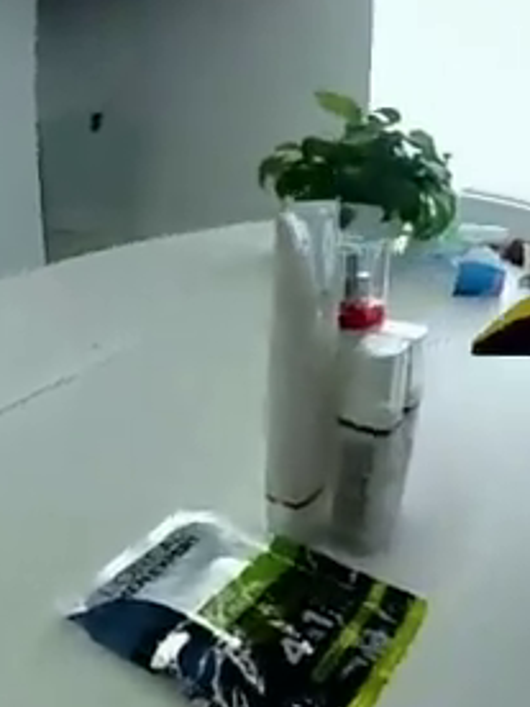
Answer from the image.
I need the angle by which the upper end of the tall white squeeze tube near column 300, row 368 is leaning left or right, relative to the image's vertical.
right by 2 deg
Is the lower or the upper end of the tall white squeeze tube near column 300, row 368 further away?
the lower end
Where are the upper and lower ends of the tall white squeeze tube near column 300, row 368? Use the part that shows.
column 304, row 202 and column 294, row 536
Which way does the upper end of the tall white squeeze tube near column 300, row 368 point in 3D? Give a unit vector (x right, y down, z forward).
x=0.00, y=-0.93, z=-0.36
